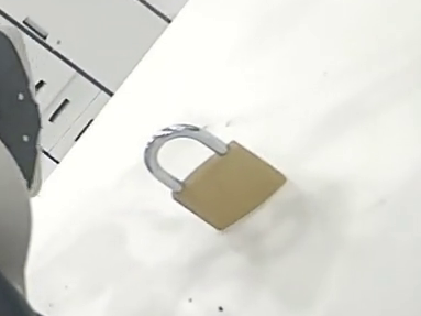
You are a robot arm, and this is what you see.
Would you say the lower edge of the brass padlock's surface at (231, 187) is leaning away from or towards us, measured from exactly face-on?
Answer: Away.
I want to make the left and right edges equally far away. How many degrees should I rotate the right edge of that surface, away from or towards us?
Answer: Turn it 7° towards us.
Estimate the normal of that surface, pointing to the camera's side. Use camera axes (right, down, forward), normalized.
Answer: [0.09, 0.39, -0.92]
